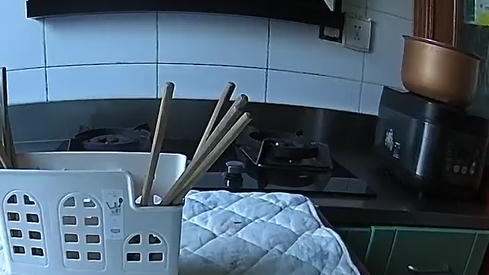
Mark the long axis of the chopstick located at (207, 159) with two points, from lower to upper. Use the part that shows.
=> (164, 204) and (249, 114)
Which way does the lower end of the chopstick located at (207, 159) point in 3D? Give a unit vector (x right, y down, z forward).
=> (-0.61, 0.62, 0.49)
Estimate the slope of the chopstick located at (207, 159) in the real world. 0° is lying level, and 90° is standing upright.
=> 49°
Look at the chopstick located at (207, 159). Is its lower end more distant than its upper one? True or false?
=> true
